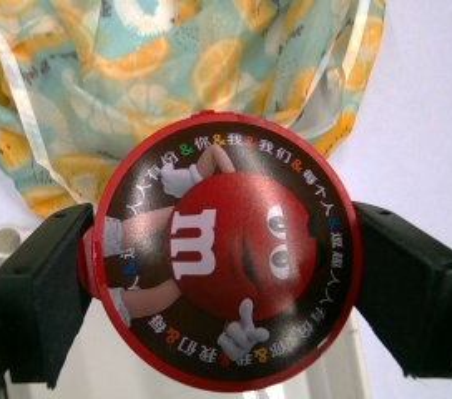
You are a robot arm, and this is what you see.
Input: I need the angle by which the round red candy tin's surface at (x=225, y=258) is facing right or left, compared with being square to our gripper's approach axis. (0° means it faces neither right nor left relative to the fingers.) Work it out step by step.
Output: Normal (right, down, forward): (0.18, -0.05, -0.98)
Fingers: (-0.11, -0.30, 0.95)
Result: Right by 4°.
